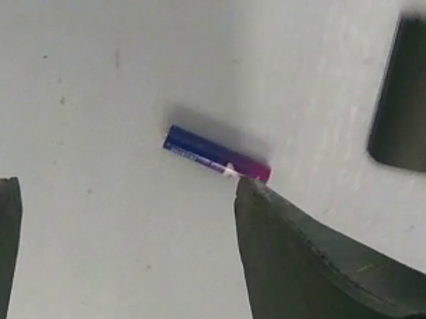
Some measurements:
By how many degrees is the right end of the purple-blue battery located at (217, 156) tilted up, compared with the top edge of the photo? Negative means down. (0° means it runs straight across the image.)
-20

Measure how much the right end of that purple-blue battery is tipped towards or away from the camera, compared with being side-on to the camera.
8° away from the camera

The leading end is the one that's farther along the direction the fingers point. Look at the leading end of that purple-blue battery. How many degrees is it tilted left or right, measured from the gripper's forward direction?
73° left

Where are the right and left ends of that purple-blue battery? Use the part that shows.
(269, 175) and (166, 137)

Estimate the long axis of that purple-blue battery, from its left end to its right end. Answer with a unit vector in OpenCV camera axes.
[0.93, 0.34, 0.13]

